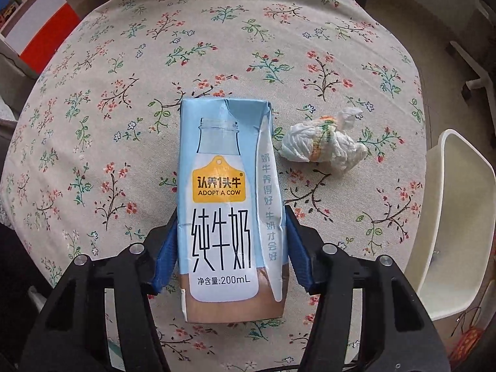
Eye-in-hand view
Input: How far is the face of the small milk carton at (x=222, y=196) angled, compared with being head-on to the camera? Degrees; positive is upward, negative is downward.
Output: 6
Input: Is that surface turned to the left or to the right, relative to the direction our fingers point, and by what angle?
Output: Right by 7°.
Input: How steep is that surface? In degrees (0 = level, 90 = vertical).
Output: 12°.
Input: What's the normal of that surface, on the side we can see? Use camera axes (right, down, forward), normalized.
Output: x=0.17, y=-0.15, z=-0.97
